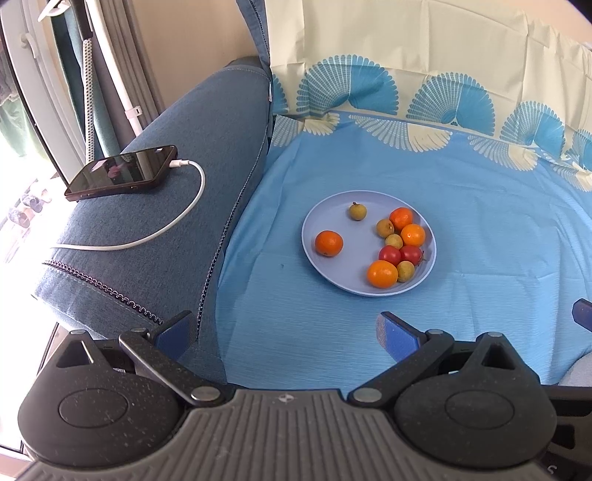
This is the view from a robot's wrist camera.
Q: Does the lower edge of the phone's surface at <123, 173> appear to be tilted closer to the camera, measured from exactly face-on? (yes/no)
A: yes
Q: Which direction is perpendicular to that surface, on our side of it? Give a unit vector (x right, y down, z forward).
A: [-0.03, -0.63, -0.78]
